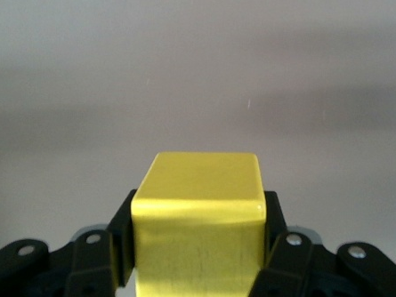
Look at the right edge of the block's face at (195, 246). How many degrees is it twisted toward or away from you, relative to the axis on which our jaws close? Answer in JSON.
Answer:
{"direction": "toward", "degrees": 2}
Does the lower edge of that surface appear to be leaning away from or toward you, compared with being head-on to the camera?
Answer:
away
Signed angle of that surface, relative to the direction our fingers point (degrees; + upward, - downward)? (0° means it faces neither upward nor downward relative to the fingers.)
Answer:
-4
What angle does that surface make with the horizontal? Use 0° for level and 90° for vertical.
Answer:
5 deg
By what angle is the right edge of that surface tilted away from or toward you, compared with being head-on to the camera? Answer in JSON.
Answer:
{"direction": "toward", "degrees": 7}
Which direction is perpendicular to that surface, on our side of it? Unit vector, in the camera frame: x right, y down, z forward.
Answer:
[-0.10, 0.36, -0.93]
